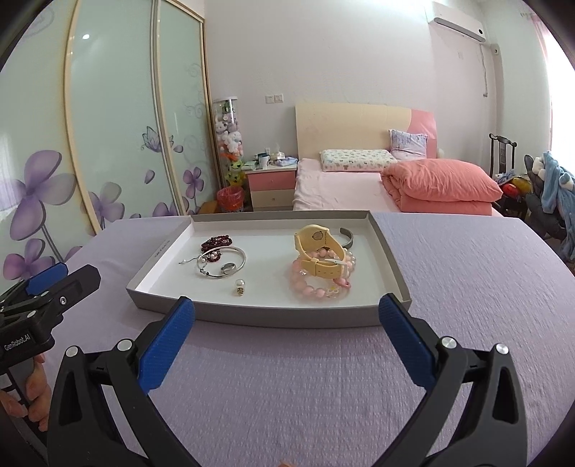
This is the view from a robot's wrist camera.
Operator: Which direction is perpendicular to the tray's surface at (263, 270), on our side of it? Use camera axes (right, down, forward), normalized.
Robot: (-0.08, -0.85, -0.52)
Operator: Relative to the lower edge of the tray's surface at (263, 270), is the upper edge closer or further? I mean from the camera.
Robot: further
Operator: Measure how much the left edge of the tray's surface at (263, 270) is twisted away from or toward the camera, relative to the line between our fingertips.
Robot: 5° away from the camera
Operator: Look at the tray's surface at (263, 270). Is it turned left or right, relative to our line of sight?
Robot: left
